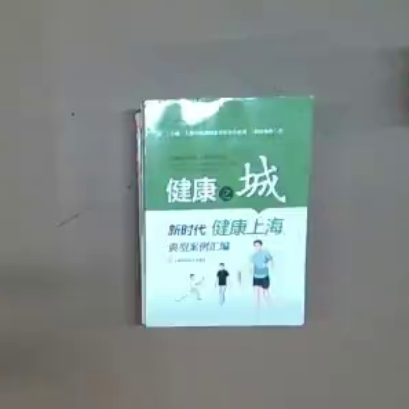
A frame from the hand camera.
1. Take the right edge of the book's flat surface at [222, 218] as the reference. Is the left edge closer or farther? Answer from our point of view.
closer
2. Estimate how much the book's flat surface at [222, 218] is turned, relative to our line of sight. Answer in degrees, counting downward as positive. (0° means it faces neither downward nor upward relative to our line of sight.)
4
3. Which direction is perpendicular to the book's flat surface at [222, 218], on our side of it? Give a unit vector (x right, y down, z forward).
[0.19, 0.04, -0.98]
